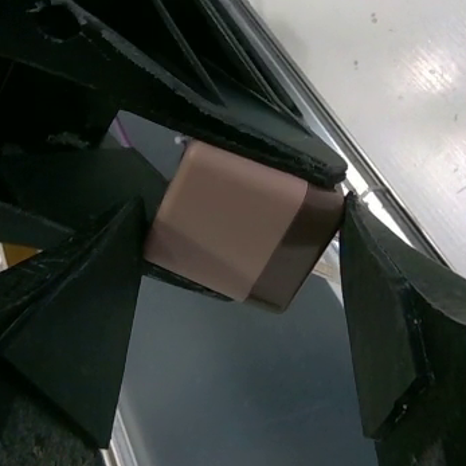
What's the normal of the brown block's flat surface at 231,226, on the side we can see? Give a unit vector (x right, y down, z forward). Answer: [-0.05, 0.52, -0.85]
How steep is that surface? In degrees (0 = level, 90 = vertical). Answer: 50 degrees
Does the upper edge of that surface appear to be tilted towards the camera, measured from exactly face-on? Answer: yes
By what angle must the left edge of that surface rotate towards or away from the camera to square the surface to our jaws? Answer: 0 degrees
